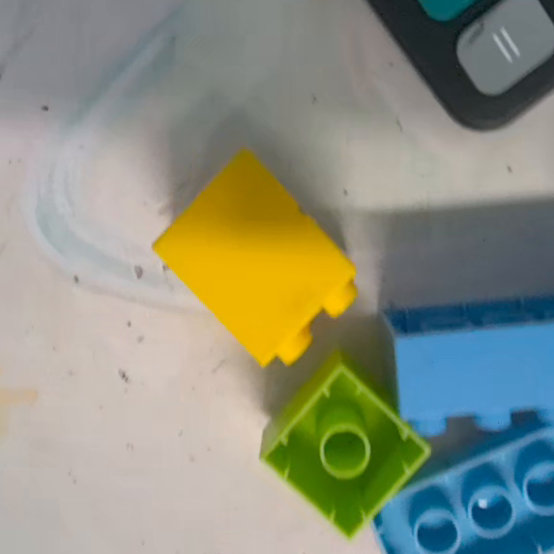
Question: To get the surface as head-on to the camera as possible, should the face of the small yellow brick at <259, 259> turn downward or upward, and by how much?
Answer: Turn it 11 degrees upward

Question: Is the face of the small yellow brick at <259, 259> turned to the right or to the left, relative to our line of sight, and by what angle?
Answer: 3 degrees to the left

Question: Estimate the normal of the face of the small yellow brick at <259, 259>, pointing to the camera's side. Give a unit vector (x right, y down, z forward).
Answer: (-0.02, 0.21, -0.98)

